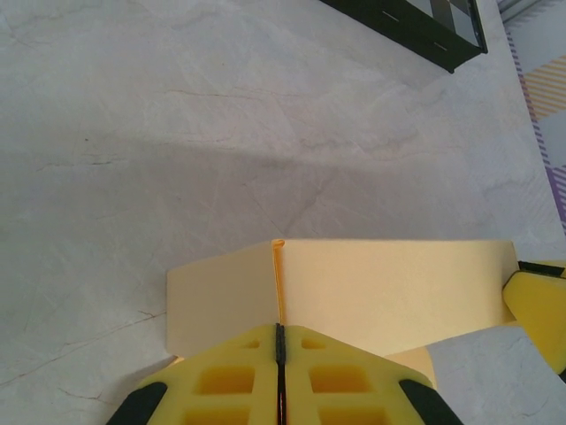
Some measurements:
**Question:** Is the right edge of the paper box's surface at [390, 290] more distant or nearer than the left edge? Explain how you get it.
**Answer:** Normal (right, down, forward): x=0.54, y=-0.20, z=-0.82
Result: more distant

